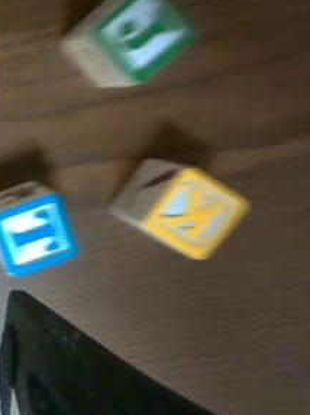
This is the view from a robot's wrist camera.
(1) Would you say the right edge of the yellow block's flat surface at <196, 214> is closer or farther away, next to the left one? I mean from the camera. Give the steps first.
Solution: Normal (right, down, forward): (0.48, 0.22, -0.85)
Result: farther away
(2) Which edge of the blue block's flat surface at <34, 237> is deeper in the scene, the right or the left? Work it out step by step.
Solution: Normal (right, down, forward): (0.49, 0.20, -0.85)
Result: the right edge
